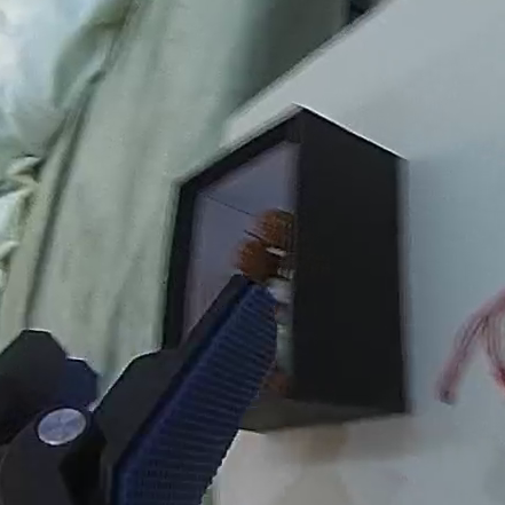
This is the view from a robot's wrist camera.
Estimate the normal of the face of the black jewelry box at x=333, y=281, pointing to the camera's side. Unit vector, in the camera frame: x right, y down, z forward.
[0.56, -0.25, -0.79]
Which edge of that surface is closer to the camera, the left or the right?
The left edge.
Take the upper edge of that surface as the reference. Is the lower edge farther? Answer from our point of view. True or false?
False.
